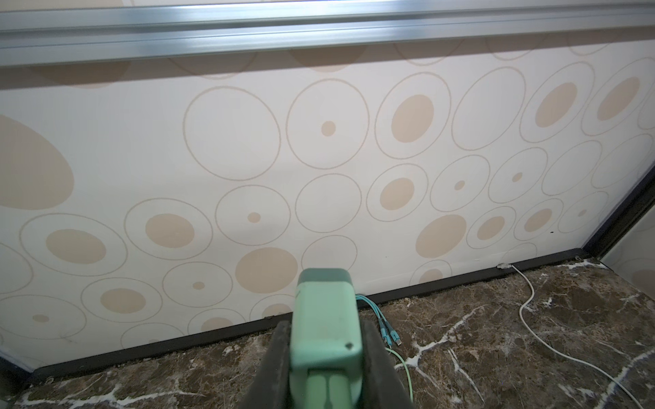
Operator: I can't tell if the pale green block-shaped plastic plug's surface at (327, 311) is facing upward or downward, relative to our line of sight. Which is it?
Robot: Upward
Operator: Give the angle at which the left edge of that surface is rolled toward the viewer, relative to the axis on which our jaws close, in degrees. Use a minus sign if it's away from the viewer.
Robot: 0
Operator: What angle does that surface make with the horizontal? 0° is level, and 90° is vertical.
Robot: 14°
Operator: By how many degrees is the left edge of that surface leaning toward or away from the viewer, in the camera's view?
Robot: 0°
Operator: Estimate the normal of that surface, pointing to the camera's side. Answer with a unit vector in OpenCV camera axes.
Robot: x=0.00, y=-0.93, z=-0.38
